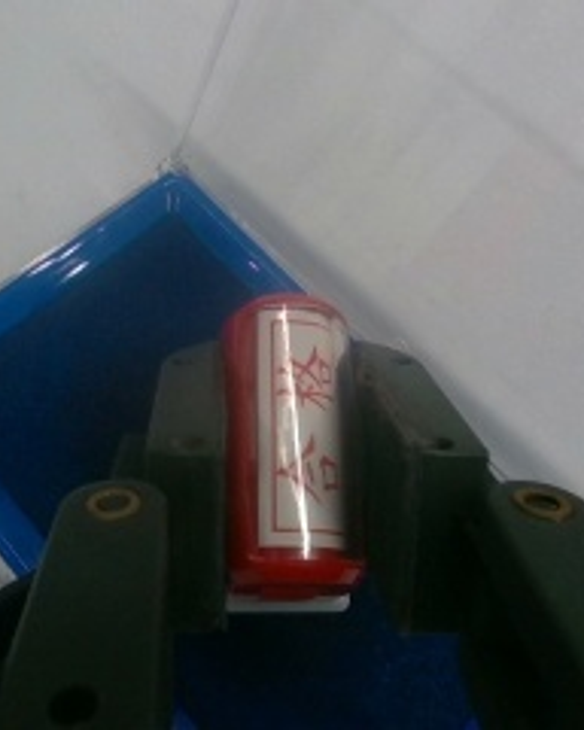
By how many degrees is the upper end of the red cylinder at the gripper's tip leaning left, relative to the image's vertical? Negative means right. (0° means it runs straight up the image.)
1
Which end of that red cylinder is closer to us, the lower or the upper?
The lower end.
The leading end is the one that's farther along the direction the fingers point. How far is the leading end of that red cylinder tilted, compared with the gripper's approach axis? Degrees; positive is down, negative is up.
-46
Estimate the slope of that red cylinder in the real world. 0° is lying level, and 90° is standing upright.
4 deg.
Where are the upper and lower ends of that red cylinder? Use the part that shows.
(284,297) and (290,601)
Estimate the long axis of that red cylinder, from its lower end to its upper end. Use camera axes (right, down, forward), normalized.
[-0.02, -0.90, 0.43]
